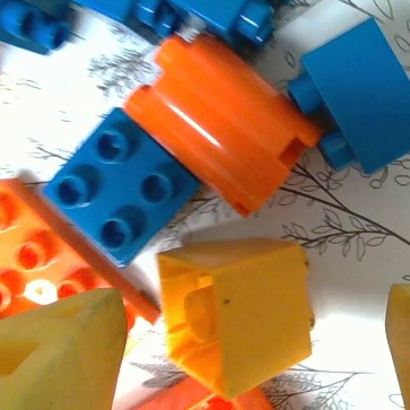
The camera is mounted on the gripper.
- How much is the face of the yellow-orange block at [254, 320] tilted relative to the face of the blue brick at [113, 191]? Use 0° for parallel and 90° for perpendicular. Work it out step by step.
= Normal (right, down, forward): [0.48, 0.05, -0.87]
Other normal: [-0.17, 0.16, -0.97]
Result: 39 degrees
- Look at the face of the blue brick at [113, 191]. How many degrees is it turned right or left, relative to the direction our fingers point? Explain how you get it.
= Normal (right, down, forward): [-0.17, 0.16, -0.97]
Fingers: [0.08, -0.55, 0.83]
Result: Left by 4 degrees
